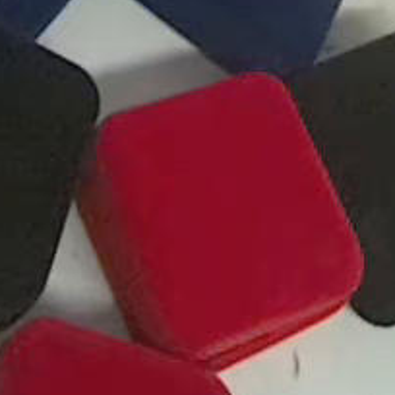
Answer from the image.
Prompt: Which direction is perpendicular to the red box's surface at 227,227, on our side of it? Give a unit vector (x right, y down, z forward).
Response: (0.35, -0.34, -0.88)

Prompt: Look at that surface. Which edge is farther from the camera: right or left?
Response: the right edge

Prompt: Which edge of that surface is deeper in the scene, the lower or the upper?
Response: the upper edge

